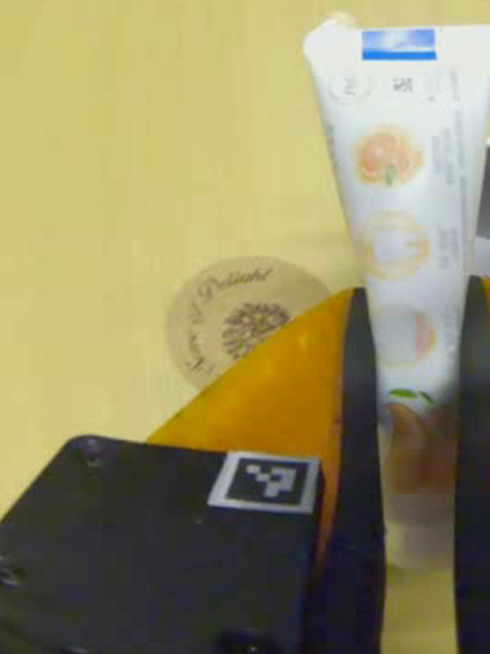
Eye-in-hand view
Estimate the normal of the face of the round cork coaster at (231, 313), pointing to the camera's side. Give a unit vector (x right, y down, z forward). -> [-0.25, -0.19, -0.95]
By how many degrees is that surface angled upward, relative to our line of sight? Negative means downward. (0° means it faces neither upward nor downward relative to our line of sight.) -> 13
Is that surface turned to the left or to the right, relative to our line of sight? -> left
